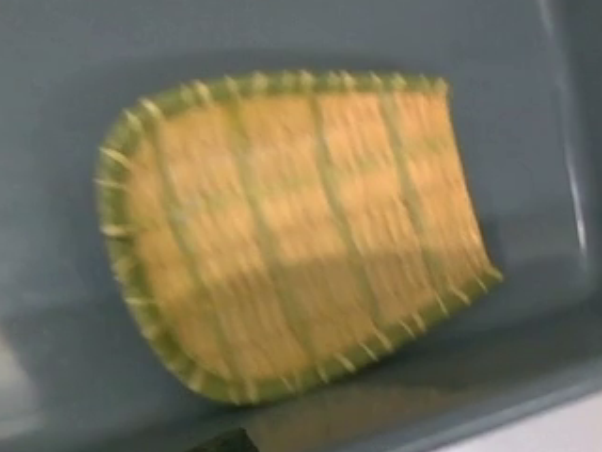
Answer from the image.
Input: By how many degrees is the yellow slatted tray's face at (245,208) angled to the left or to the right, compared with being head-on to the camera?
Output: 16 degrees to the right.
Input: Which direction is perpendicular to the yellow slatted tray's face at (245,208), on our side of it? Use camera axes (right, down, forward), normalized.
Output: (0.33, -0.14, -0.93)
